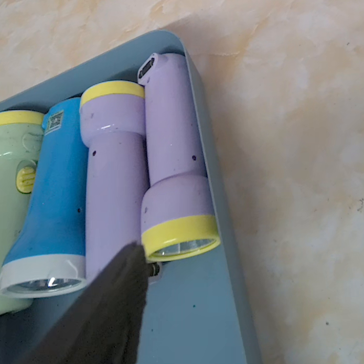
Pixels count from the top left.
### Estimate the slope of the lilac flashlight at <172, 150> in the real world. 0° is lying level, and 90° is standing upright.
4°

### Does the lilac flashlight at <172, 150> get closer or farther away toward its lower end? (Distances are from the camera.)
closer

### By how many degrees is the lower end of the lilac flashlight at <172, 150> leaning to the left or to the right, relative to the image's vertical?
to the right by 5°

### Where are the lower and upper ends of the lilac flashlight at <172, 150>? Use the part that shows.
<182, 258> and <164, 52>

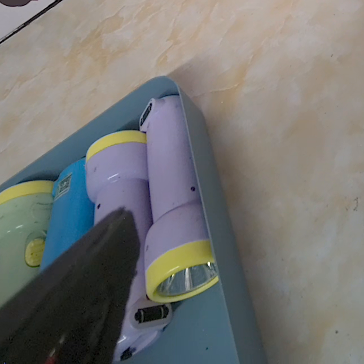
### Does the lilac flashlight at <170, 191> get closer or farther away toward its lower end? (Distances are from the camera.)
closer

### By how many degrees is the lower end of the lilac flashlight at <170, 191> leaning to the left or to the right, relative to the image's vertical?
to the right by 5°

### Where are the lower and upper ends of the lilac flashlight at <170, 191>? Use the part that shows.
<180, 300> and <162, 97>

